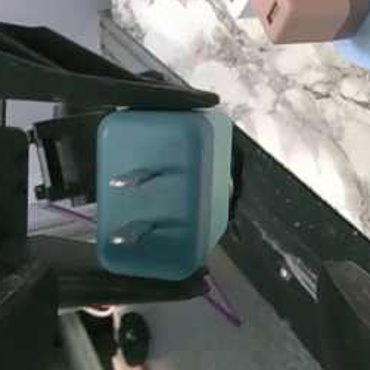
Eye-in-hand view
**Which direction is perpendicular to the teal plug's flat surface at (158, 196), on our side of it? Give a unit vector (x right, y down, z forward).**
[-0.27, 0.14, -0.95]

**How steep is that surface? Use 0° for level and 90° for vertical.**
53 degrees

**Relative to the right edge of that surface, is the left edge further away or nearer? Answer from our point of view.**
further away

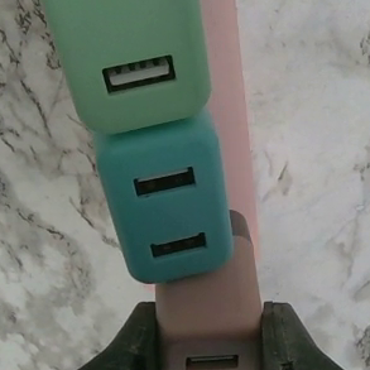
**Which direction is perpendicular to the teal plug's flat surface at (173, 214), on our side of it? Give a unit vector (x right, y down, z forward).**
[0.11, 0.57, -0.81]

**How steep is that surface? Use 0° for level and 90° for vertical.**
4 degrees

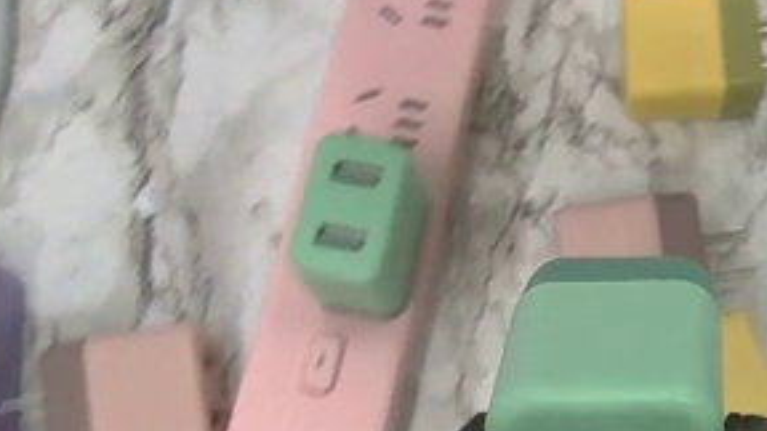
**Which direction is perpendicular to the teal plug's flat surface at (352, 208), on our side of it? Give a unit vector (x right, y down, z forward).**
[-0.19, -0.31, -0.93]

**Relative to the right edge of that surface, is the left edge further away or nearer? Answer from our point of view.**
further away

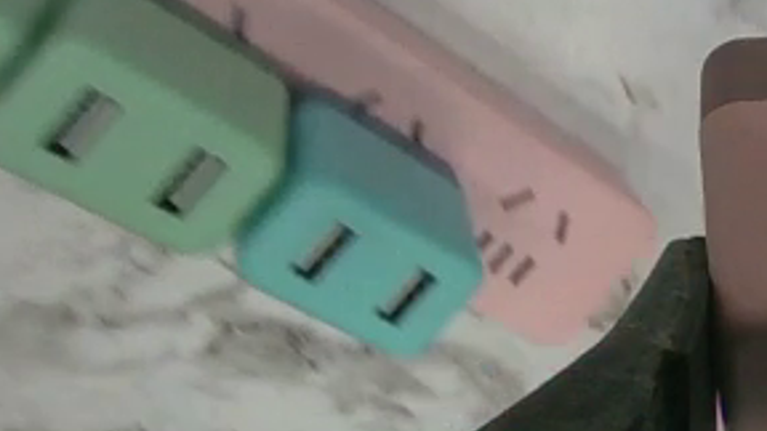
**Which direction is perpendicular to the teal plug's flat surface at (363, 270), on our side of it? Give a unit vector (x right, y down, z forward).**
[0.08, 0.48, -0.87]

